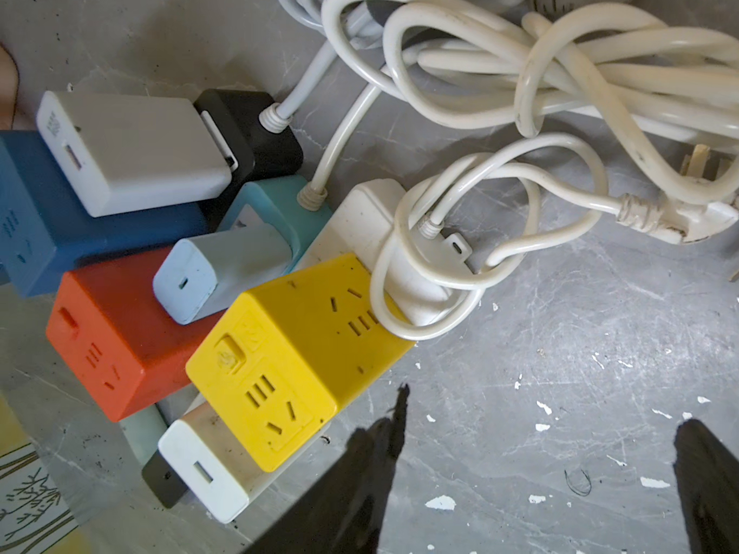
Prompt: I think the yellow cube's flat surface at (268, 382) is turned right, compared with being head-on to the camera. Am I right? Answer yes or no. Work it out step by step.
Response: Normal (right, down, forward): (-0.58, 0.29, -0.76)
Result: No

